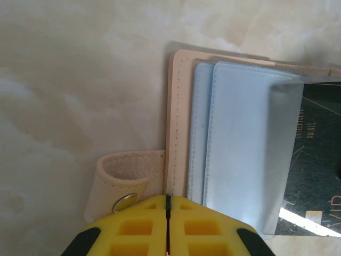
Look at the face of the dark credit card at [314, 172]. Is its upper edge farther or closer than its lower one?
Closer.
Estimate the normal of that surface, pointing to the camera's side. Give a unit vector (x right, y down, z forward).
[-0.14, 0.20, -0.97]
